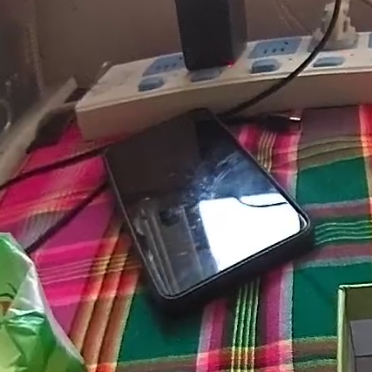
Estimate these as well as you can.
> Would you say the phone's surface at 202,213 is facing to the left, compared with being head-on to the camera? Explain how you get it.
Normal (right, down, forward): [-0.27, -0.81, -0.53]
Result: Yes
